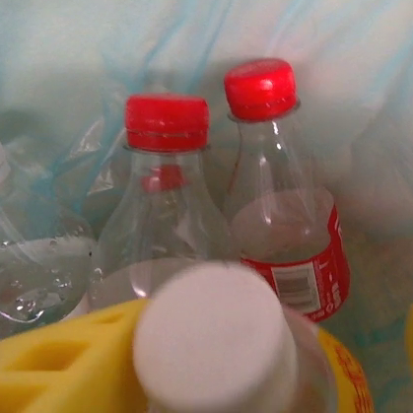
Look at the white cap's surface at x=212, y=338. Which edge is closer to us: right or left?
right
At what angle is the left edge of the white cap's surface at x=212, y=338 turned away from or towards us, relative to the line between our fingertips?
4 degrees away
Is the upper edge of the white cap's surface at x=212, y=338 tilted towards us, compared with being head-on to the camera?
no
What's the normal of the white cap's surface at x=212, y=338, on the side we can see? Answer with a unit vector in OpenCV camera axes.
x=-0.20, y=-0.62, z=-0.76
